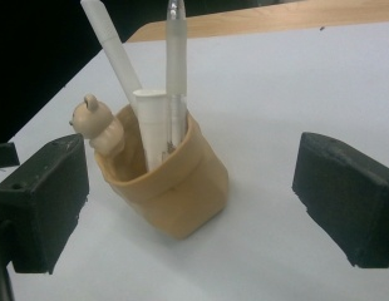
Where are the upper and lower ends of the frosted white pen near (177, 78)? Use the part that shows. (175, 0) and (178, 147)
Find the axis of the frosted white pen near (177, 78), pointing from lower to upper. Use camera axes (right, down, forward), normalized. x=0.00, y=-0.95, z=-0.33
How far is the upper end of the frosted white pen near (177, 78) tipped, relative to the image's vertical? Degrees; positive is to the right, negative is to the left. -1
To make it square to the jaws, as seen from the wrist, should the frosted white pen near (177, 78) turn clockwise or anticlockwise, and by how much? turn it 2 degrees clockwise
